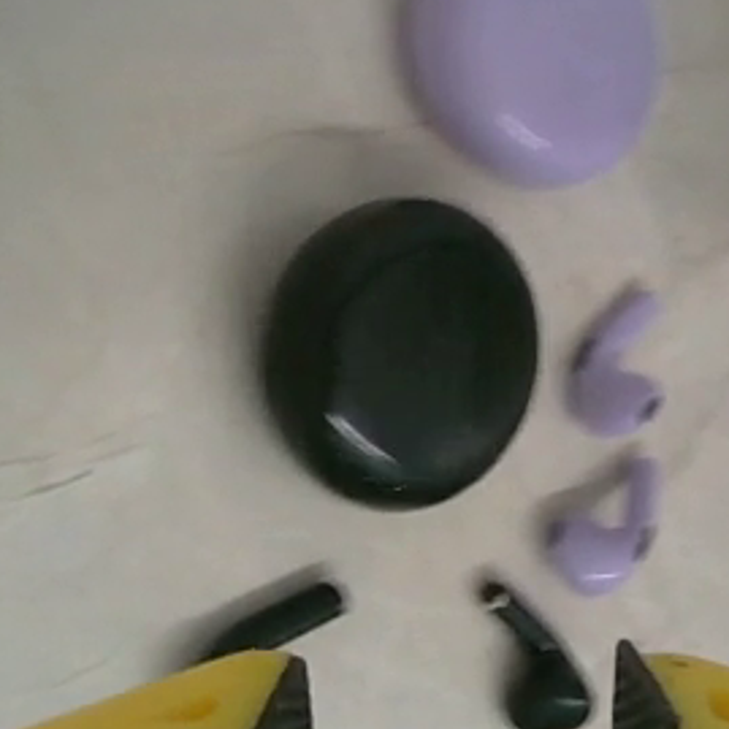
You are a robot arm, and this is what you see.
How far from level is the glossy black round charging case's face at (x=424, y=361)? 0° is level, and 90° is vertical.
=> 2°
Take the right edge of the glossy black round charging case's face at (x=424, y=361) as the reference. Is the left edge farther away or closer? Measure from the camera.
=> closer
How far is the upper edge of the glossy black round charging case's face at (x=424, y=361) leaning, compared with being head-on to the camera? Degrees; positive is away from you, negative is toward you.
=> -6
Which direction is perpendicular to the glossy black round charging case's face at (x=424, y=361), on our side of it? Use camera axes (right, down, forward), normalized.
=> x=0.55, y=0.08, z=-0.83
